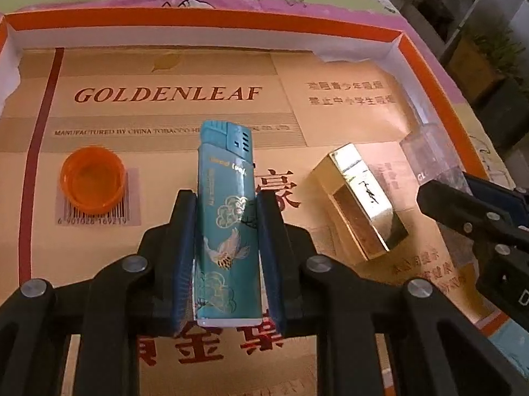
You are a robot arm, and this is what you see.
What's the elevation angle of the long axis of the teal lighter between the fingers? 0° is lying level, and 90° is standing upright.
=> 6 deg.
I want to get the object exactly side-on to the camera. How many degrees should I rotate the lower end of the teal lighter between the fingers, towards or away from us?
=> Turn it away from us by 15 deg.
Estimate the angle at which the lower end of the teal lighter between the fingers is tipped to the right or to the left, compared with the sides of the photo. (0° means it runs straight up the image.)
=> 0 deg.
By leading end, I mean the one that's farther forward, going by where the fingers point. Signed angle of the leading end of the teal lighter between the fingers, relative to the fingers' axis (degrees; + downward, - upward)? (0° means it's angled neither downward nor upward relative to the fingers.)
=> -42
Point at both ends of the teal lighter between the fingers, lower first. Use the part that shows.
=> [228, 326] and [226, 120]
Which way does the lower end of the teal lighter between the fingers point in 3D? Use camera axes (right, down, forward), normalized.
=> [0.05, 0.95, -0.31]
